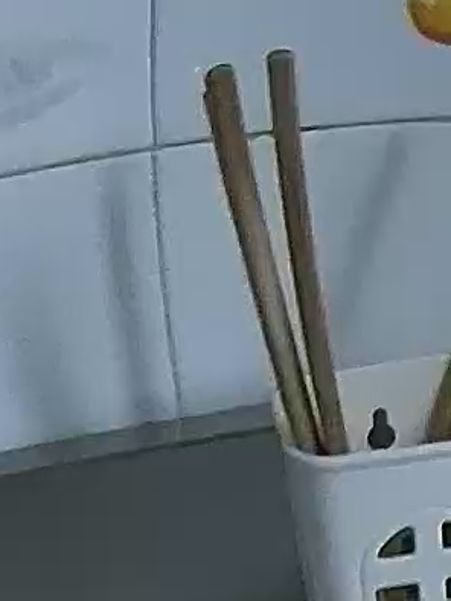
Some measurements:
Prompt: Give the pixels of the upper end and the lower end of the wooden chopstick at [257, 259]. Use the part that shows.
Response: [216, 65] and [312, 452]

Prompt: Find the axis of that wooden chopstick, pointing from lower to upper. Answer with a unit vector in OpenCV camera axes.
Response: (-0.29, -0.90, -0.34)

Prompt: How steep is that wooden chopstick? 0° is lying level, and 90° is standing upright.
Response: 79°

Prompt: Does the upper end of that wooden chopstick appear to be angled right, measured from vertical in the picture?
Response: nope

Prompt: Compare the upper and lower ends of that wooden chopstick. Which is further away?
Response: lower

